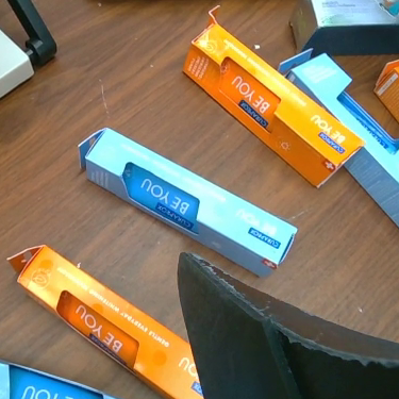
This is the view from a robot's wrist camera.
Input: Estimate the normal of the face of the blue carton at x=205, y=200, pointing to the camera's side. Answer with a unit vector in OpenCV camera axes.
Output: [0.19, -0.38, -0.91]
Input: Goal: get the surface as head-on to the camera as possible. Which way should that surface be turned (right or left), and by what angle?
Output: Turn it left by 12 deg.
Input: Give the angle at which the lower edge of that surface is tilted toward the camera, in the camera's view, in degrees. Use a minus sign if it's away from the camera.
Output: 23
